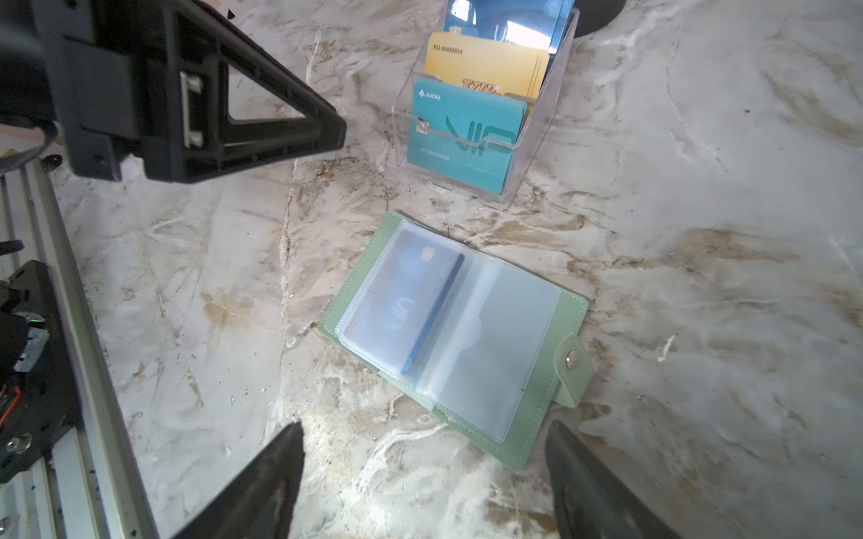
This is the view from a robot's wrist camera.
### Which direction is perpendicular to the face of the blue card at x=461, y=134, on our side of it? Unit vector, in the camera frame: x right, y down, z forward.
[-0.50, 0.39, -0.77]

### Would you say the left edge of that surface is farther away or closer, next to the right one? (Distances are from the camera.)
Farther away.

